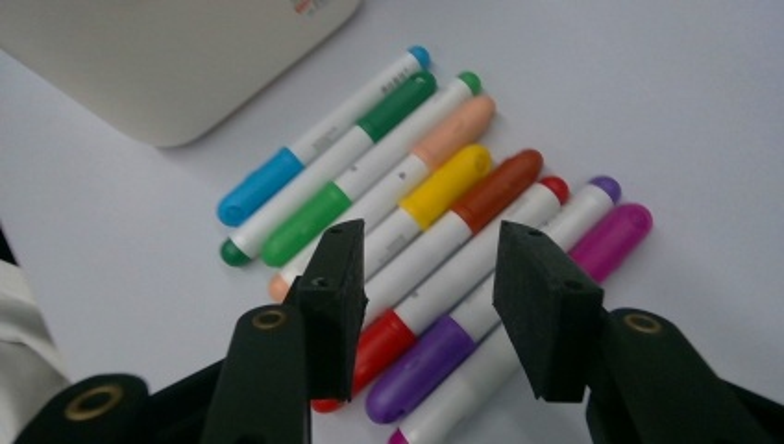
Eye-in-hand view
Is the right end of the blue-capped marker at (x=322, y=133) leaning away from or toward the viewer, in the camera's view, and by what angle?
away from the viewer by 11 degrees

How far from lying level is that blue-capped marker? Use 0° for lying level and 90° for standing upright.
1 degree

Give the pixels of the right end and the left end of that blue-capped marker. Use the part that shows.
(x=424, y=48) and (x=221, y=219)

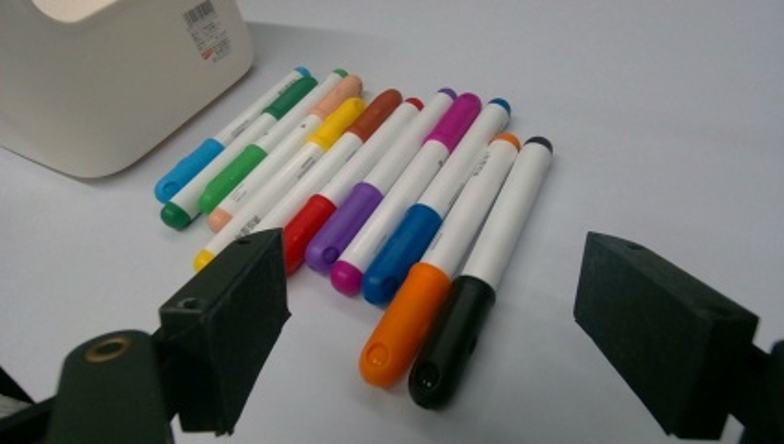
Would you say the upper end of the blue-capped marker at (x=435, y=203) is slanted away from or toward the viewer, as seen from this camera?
away from the viewer

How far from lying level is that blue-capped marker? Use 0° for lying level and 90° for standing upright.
2 degrees

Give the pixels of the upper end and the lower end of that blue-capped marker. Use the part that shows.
(x=505, y=101) and (x=368, y=300)

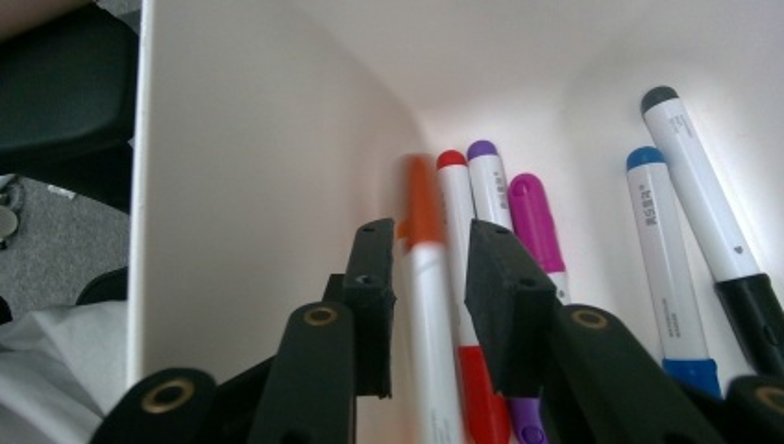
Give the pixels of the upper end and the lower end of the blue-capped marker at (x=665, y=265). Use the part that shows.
(x=640, y=148) and (x=694, y=395)

